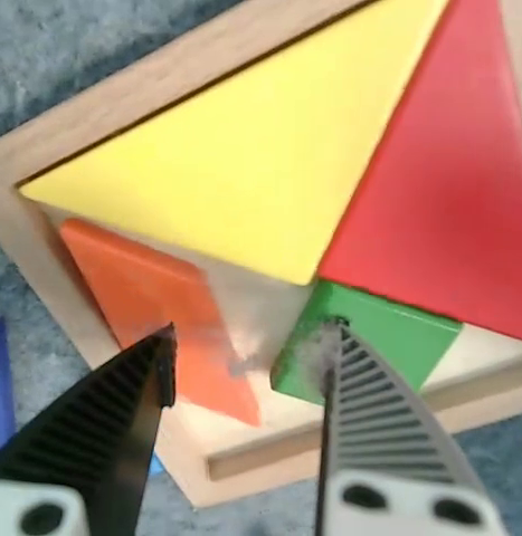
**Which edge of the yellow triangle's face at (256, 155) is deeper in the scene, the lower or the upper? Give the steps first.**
Normal (right, down, forward): x=0.07, y=0.45, z=-0.89
Result: lower

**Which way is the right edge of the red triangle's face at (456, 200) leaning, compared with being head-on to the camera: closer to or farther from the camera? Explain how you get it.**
Normal (right, down, forward): x=0.10, y=0.45, z=-0.89
Result: farther

